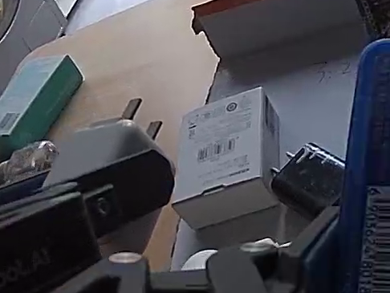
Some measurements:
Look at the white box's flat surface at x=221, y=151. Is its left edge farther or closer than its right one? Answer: Farther
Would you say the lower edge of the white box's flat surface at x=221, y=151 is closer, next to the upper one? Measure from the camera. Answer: Yes
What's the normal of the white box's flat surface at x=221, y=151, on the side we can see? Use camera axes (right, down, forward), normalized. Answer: [-0.51, -0.63, -0.58]
